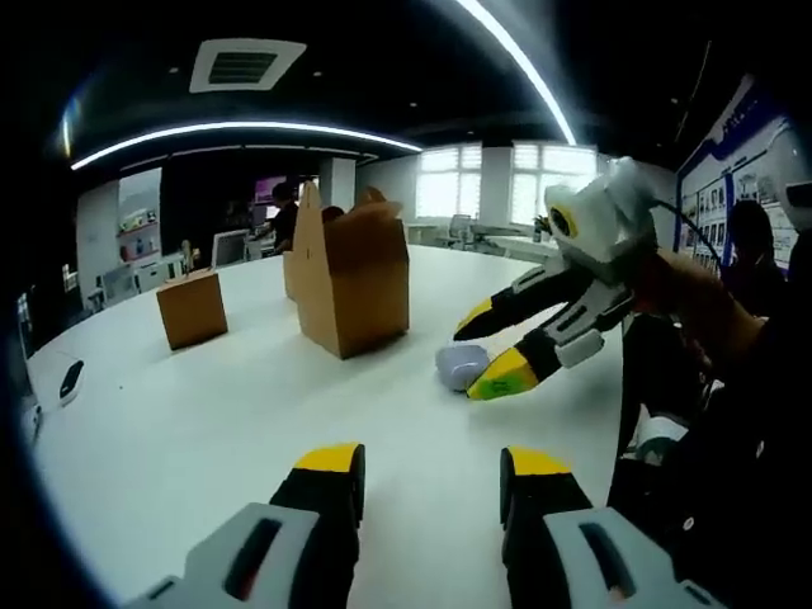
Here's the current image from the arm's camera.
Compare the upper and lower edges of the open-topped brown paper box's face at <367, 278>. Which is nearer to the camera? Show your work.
Normal (right, down, forward): (0.70, 0.19, -0.69)
Result: Upper.
